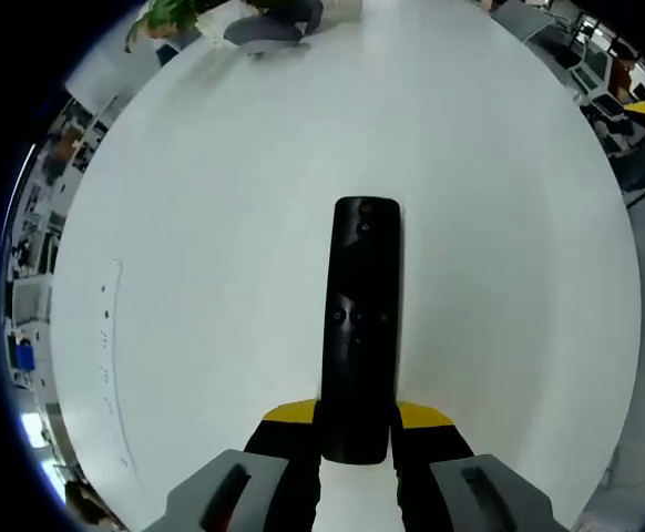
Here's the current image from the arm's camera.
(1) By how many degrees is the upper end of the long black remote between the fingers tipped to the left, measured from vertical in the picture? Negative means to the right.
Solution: -4
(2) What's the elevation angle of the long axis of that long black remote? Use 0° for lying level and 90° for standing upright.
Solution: 2°
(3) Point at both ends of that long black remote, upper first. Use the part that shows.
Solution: (370, 197) and (351, 463)
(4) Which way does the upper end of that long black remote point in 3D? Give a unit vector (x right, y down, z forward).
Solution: x=0.10, y=-0.96, z=0.25
